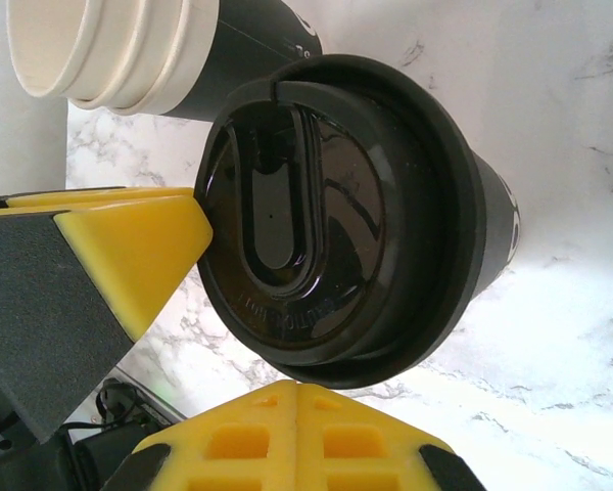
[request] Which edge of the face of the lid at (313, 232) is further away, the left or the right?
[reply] left
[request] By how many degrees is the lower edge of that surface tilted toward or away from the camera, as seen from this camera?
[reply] away by 5°
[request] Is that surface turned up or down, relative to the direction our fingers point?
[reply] up
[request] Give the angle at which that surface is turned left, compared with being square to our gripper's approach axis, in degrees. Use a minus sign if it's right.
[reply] 41
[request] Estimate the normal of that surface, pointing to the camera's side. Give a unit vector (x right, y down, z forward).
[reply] [-0.62, 0.09, -0.78]
